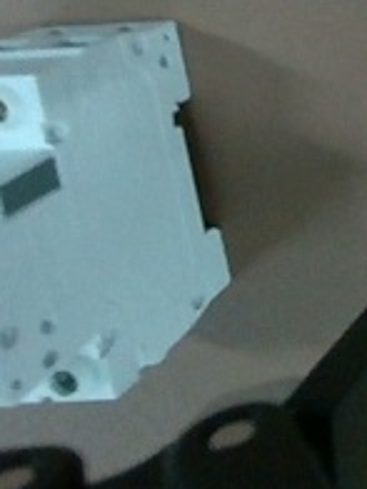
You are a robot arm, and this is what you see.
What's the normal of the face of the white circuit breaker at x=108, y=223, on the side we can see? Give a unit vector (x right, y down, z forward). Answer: x=0.83, y=0.03, z=-0.56
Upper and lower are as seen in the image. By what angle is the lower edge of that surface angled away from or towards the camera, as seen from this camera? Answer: away from the camera by 3 degrees
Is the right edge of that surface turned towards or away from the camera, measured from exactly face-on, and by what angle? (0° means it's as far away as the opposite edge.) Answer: away from the camera by 53 degrees
